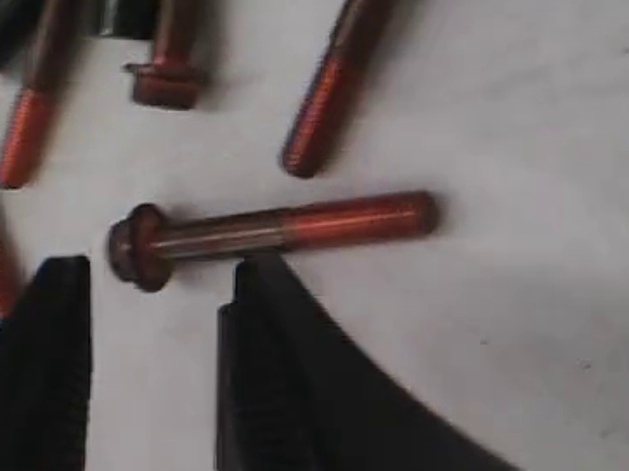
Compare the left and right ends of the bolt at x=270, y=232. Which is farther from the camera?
The left end

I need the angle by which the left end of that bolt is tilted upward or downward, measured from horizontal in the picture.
Downward by 7 deg

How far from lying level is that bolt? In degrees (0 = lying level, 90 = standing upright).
1 deg

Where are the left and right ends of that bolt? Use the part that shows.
x=106, y=252 and x=442, y=212

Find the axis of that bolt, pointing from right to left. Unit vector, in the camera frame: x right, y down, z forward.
x=-0.89, y=0.12, z=0.43

